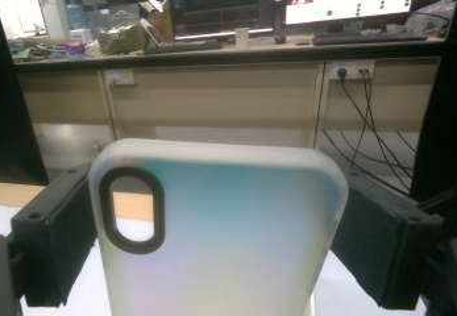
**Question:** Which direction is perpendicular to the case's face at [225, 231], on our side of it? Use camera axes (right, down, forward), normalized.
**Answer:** [0.10, 0.42, -0.90]

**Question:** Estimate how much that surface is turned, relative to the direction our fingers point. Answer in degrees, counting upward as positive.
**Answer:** -7

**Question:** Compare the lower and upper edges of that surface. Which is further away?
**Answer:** lower

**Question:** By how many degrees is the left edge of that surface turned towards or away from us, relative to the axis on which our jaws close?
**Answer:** 3 degrees away

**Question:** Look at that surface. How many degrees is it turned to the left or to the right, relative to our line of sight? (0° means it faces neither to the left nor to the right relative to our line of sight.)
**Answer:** 6 degrees right

